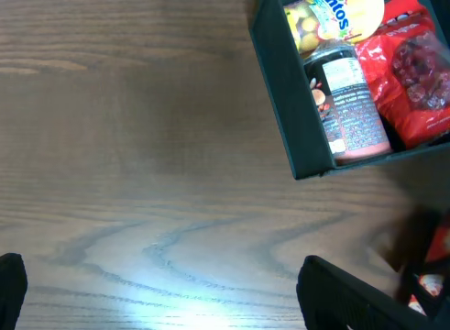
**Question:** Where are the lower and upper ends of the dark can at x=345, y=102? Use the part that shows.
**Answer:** x=362, y=158 and x=327, y=45

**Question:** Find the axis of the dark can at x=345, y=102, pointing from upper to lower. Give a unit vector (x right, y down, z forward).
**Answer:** (0.24, 0.97, -0.06)

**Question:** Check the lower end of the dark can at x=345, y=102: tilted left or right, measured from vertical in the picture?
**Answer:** Right

